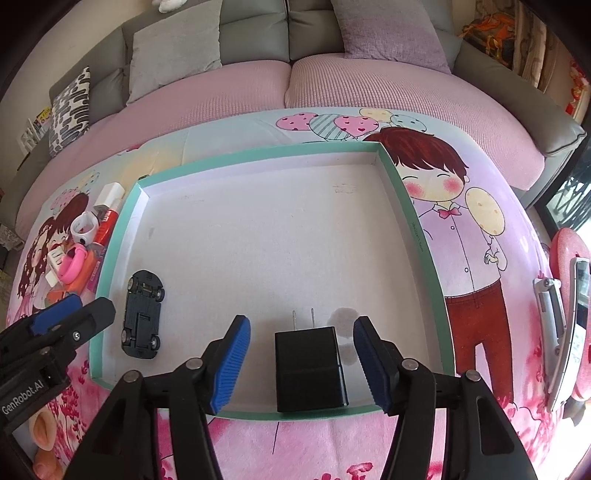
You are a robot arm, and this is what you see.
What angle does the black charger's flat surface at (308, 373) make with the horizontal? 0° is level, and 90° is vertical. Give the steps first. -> Normal (right, down, forward): (-0.10, -0.61, -0.79)
Up: (-0.09, -0.52, -0.85)
Result: 6 deg
